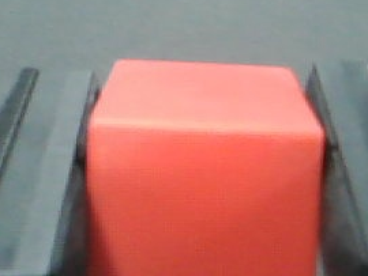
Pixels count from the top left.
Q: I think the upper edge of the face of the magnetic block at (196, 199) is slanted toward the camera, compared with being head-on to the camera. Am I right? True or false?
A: true
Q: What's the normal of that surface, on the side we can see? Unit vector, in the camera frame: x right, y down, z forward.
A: [-0.02, 0.39, -0.92]
